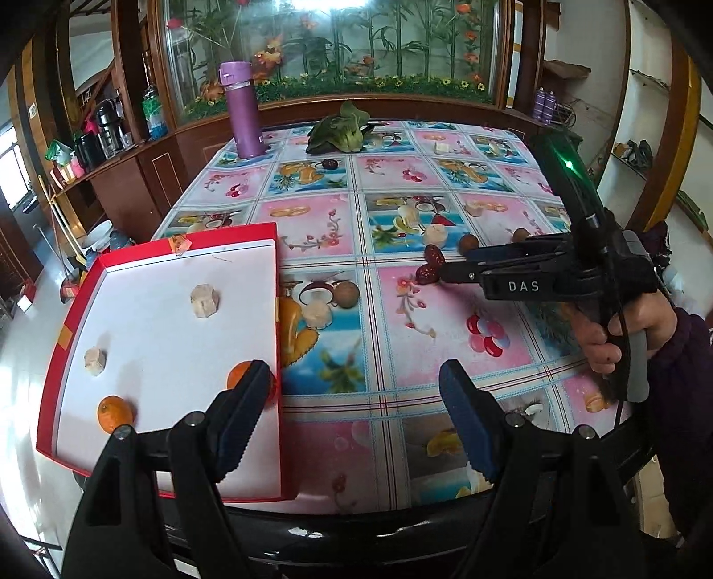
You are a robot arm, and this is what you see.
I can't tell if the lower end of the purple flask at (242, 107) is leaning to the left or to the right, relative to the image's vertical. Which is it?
To the right.
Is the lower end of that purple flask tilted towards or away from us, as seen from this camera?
Away from us.
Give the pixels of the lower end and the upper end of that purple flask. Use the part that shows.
(253, 157) and (234, 59)
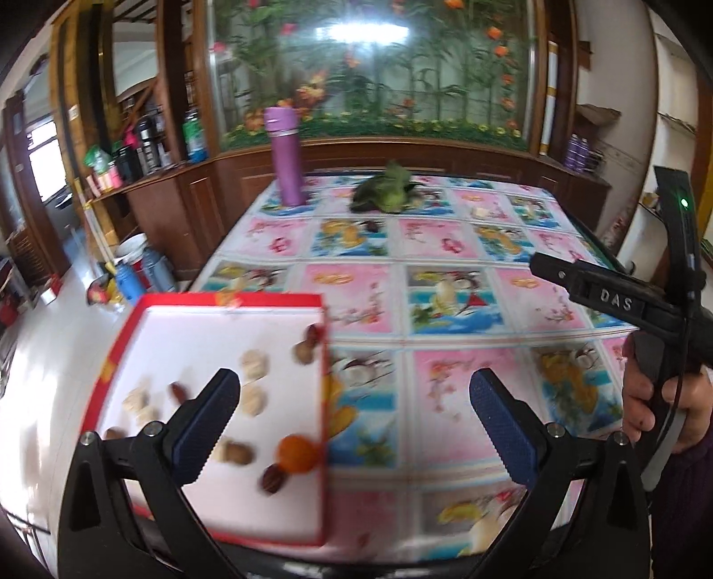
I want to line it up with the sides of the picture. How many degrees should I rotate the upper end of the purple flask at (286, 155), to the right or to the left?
Turn it to the right by 8 degrees.
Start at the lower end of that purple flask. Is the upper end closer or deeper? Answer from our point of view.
Closer.
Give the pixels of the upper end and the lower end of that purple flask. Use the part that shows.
(279, 105) and (294, 206)
